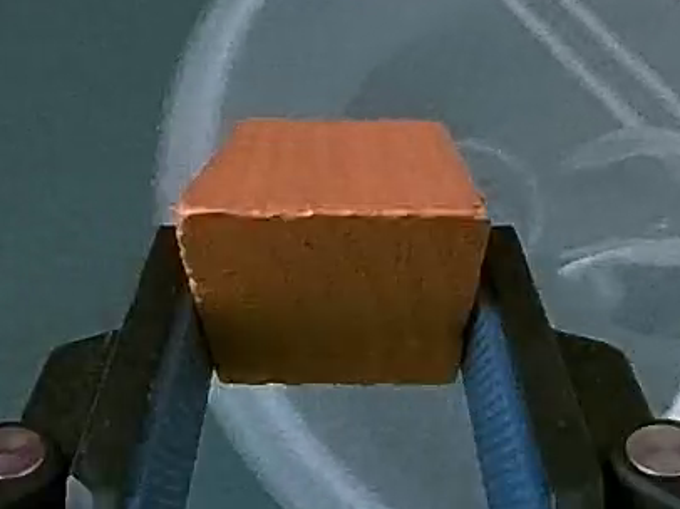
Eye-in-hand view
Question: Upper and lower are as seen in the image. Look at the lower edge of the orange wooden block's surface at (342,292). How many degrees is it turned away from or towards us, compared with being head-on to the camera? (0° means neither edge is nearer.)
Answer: Away by 37 deg

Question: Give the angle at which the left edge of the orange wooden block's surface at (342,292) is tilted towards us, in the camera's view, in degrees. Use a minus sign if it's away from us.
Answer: 1

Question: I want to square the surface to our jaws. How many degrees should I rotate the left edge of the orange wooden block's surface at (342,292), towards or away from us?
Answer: 0 deg

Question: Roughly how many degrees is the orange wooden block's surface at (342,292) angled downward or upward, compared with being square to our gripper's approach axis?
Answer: Down by 5 deg

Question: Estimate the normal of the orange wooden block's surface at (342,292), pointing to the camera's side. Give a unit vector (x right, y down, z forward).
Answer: (0.01, 0.58, -0.82)

